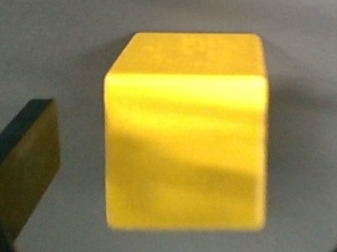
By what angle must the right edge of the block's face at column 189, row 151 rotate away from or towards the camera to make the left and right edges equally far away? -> turn it 2 degrees away from the camera
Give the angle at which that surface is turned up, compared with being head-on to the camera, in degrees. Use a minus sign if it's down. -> -24
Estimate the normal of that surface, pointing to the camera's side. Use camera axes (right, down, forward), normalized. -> x=-0.07, y=0.36, z=-0.93
